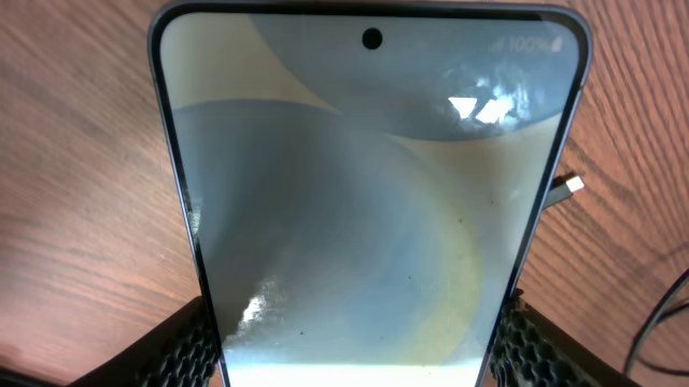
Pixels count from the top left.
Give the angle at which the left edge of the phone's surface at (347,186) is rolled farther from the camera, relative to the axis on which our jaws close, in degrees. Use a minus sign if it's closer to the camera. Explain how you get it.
Normal (right, down, forward): [0.01, 0.43, -0.90]
Line between the fingertips: [1.00, 0.01, 0.00]
Result: -1
